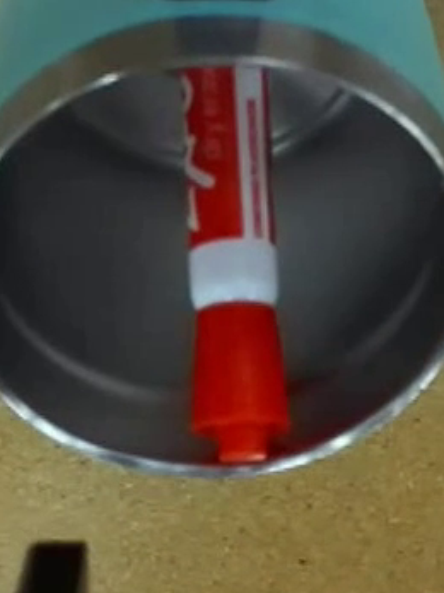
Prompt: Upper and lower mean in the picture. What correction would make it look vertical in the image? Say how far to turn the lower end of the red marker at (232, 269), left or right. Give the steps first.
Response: Ends: lower (242, 463); upper (221, 67)
Result: Turn it 3 degrees left.

